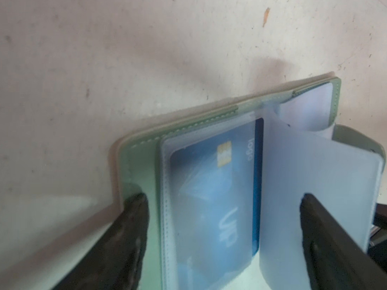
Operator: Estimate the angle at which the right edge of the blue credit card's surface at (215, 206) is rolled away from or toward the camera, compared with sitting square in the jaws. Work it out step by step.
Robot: Normal (right, down, forward): x=0.49, y=0.42, z=-0.76
Line between the fingertips: x=0.99, y=0.01, z=-0.11
Result: Away by 35 deg
